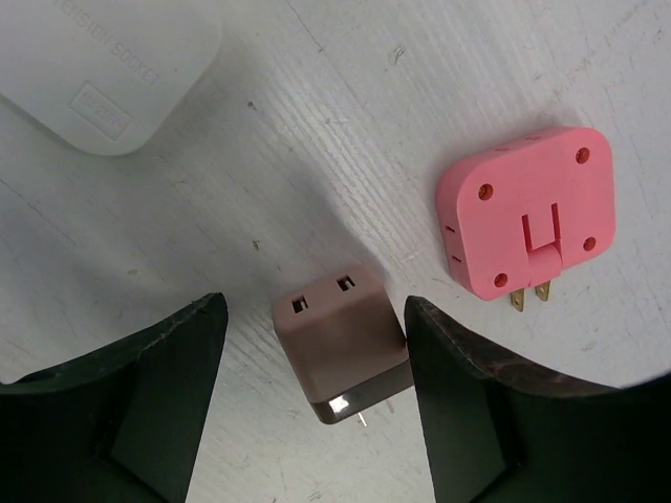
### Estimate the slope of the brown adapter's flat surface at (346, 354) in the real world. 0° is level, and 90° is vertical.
6 degrees

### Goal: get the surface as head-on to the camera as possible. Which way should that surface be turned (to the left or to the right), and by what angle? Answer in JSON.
{"turn": "left", "degrees": 16}

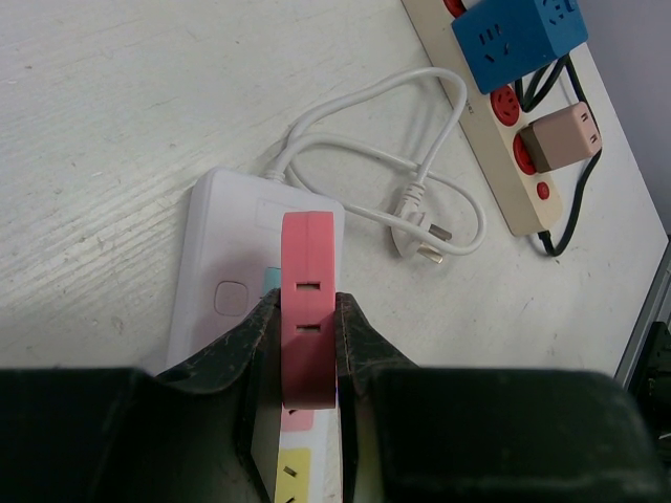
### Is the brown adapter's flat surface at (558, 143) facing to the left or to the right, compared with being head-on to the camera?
left

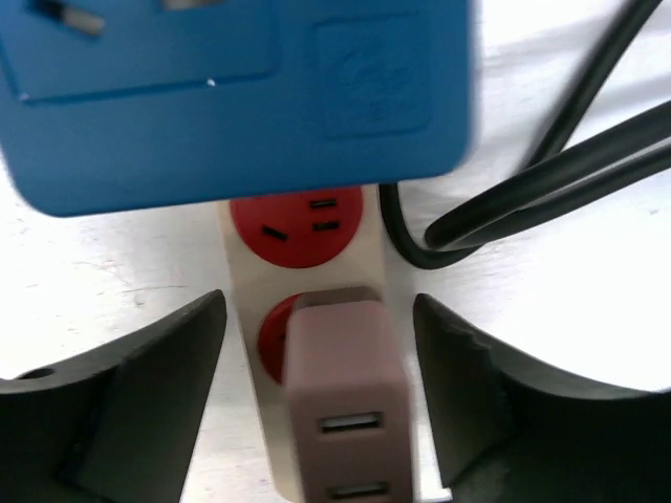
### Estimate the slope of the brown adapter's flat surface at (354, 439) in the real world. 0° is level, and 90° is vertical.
5 degrees

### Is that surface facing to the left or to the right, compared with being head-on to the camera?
right

